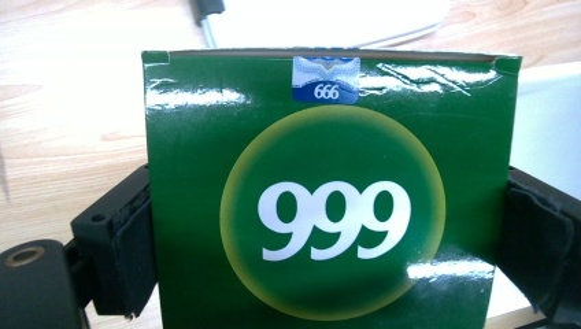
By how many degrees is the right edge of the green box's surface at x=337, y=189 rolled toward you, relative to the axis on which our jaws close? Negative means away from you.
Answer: -3
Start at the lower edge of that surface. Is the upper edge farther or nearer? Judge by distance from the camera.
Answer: Nearer
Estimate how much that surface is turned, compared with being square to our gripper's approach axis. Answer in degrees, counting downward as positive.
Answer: -9
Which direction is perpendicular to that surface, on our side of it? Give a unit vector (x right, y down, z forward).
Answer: (0.06, 0.15, -0.99)
